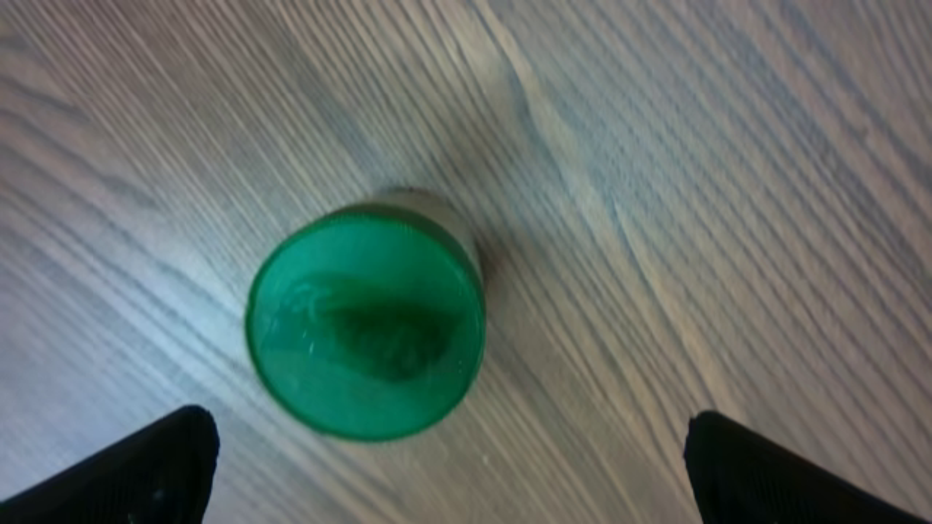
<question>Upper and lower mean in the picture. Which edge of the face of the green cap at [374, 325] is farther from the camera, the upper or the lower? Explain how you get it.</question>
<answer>Normal (right, down, forward): [0.02, 0.22, -0.98]
Result: Lower.</answer>
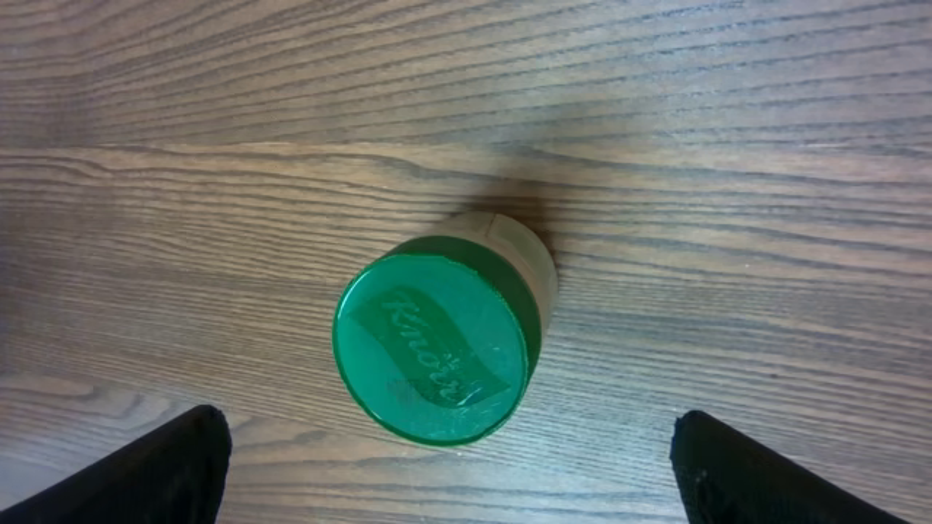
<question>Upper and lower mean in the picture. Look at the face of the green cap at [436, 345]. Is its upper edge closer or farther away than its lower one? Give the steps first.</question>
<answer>Normal (right, down, forward): [-0.23, 0.23, -0.95]
Result: Closer.</answer>
